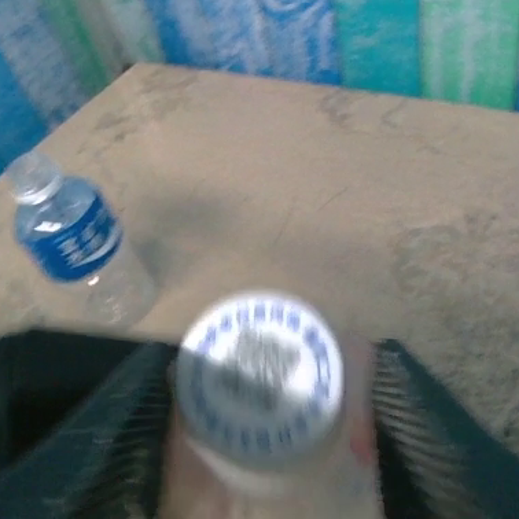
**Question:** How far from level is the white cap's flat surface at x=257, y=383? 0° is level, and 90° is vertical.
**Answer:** 15°

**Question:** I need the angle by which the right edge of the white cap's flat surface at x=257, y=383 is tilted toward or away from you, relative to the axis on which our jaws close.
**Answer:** 6° toward

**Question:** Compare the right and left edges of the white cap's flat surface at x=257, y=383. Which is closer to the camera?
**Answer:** right

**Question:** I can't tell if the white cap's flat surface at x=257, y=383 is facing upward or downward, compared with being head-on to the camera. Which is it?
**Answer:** up

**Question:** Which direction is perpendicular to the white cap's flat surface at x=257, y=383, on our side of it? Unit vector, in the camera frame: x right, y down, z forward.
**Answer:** (-0.13, -0.44, -0.89)

